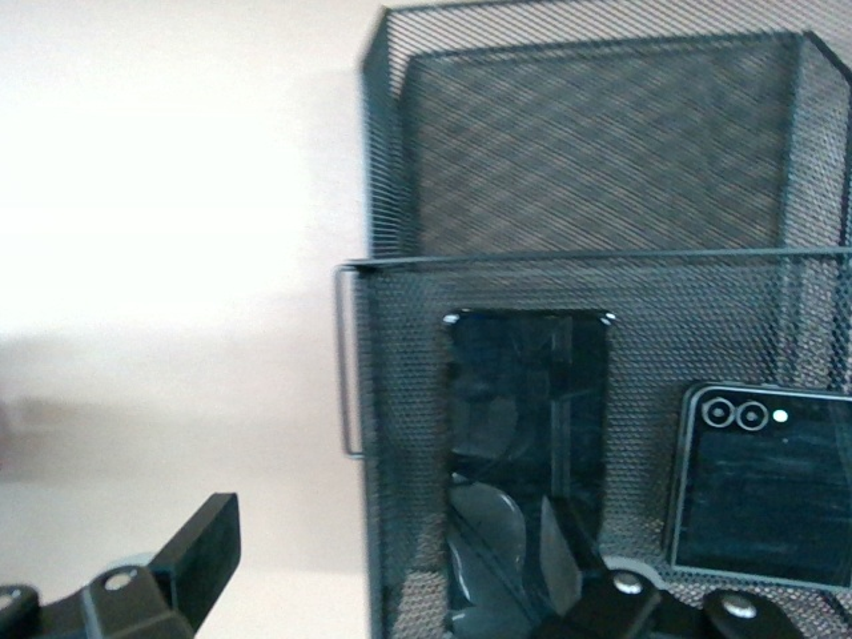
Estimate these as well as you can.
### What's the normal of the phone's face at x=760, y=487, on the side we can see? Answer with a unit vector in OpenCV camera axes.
(-0.13, 0.10, -0.99)

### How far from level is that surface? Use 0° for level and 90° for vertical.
1°

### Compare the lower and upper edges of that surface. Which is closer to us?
upper

